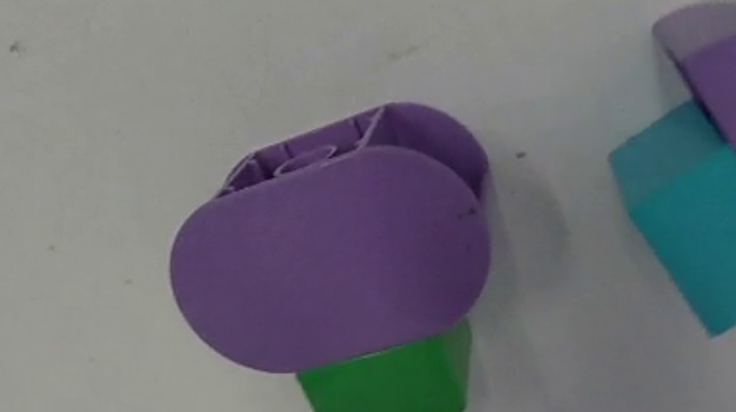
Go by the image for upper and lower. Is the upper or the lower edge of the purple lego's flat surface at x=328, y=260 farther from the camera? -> lower
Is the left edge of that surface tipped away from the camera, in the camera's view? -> yep
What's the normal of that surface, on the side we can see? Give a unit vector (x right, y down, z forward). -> (-0.17, 0.33, -0.93)
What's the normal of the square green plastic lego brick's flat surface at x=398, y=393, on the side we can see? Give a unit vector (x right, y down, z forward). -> (-0.11, 0.40, -0.91)
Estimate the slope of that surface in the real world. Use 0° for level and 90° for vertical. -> 3°
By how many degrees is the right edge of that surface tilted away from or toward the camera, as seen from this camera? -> 6° toward
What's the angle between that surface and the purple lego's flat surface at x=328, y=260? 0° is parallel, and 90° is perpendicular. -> 5°
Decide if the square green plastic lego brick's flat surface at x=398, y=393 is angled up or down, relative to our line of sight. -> down
